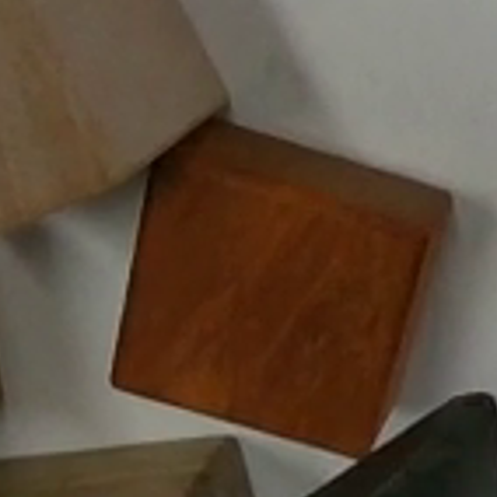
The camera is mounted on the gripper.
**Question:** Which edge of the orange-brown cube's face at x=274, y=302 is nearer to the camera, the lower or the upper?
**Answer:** The upper edge.

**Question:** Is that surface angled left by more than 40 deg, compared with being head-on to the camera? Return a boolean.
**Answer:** False

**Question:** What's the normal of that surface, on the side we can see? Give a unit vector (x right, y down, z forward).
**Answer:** x=-0.30, y=0.35, z=-0.89

